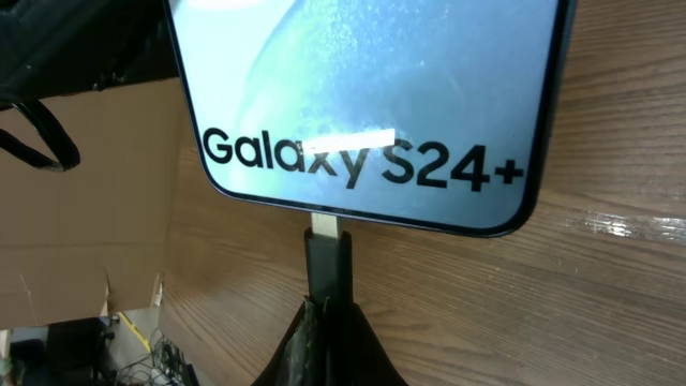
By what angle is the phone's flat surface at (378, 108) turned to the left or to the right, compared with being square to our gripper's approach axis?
left by 17 deg
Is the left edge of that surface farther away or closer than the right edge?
farther away
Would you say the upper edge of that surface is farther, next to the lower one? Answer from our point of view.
no
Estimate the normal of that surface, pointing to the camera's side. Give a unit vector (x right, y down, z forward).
x=-0.29, y=0.38, z=-0.88
